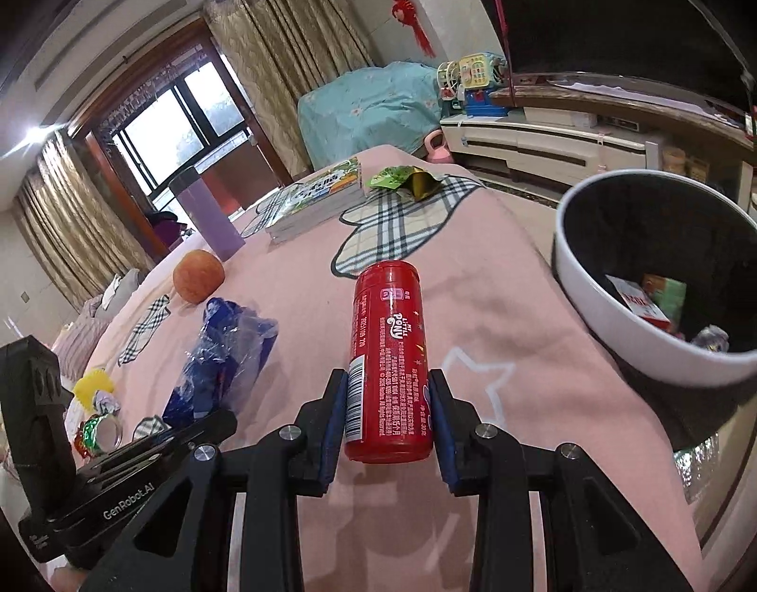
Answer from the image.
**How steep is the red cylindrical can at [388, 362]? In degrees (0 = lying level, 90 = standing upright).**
6 degrees

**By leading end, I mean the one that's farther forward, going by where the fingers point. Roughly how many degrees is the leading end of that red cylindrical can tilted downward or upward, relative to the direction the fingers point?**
up by 35 degrees

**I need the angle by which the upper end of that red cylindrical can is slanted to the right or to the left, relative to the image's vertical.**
0 degrees

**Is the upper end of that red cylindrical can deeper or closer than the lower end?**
deeper

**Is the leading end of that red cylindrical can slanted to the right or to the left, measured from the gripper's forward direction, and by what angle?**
0 degrees

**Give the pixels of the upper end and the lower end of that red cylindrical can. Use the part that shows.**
[388, 260] and [389, 463]

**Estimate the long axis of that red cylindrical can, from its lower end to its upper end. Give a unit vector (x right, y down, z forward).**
[0.02, -0.75, 0.66]

